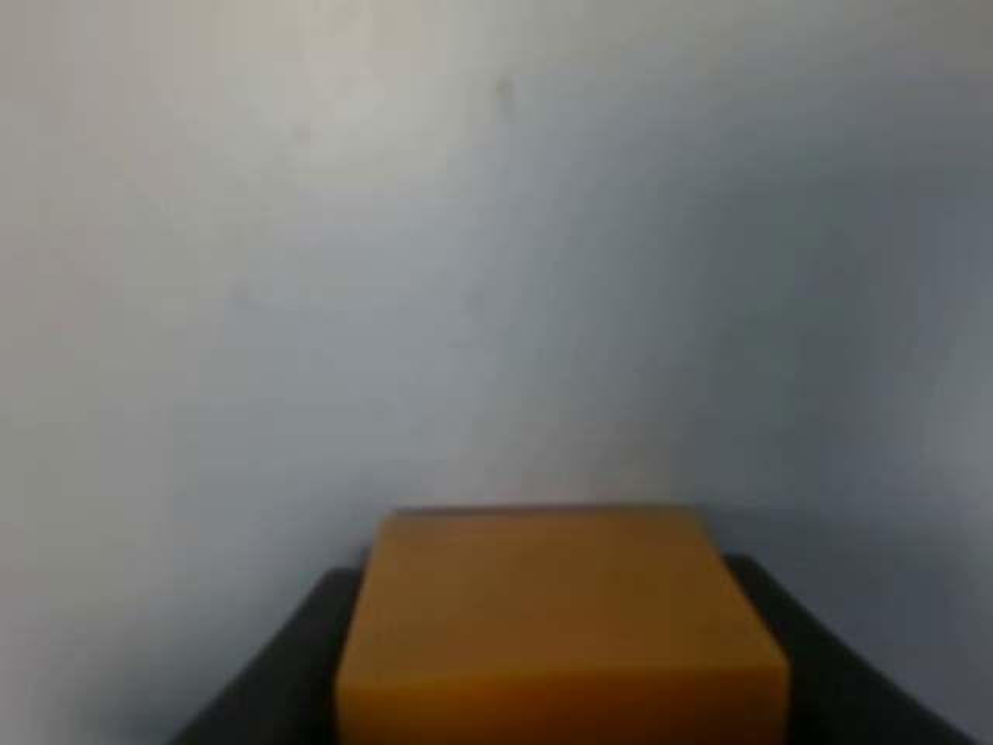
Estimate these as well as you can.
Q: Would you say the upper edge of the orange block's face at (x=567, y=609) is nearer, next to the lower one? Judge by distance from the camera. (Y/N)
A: N
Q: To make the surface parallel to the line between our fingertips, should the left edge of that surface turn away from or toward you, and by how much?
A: Turn it 1 degree toward me
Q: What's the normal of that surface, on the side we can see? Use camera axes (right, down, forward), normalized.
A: x=-0.01, y=-0.94, z=-0.34
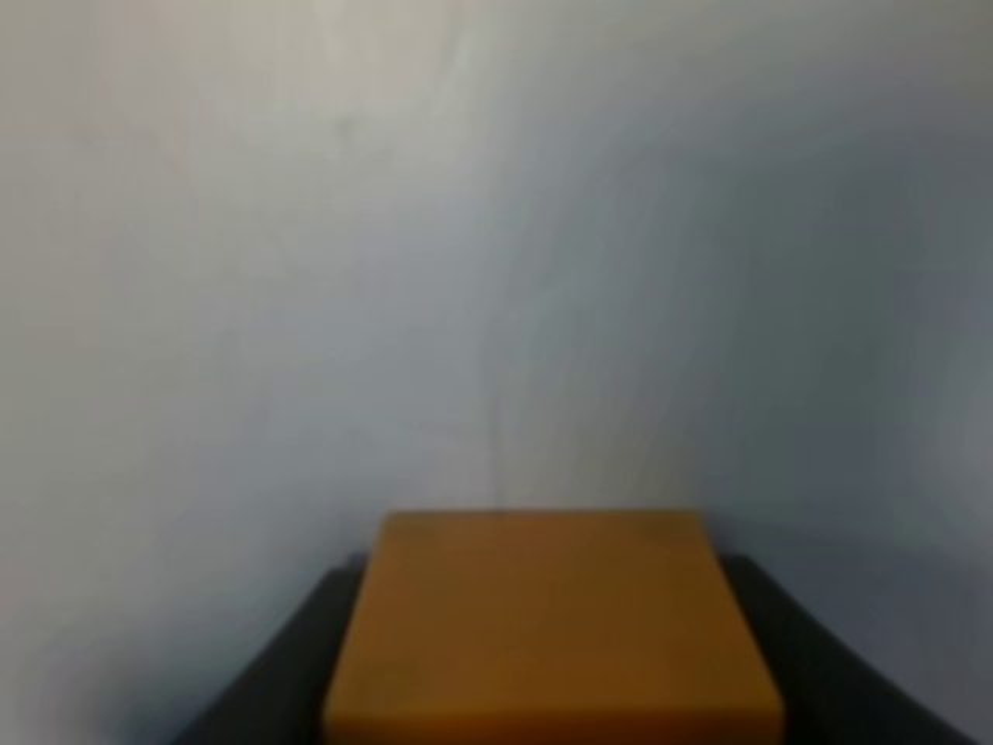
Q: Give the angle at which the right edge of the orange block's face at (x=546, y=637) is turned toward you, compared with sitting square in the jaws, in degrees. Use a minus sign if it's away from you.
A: 0
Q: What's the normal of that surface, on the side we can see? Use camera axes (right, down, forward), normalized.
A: x=0.01, y=-0.90, z=-0.44
